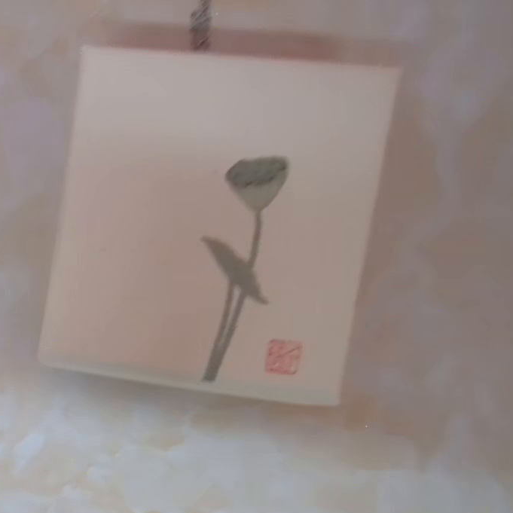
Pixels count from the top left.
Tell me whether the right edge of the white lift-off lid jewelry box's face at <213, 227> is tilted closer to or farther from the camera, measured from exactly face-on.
farther from the camera
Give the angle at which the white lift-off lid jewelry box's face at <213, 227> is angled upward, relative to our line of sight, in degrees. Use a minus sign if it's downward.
20
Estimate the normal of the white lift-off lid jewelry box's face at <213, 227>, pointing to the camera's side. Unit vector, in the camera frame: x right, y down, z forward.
[0.26, -0.28, -0.92]
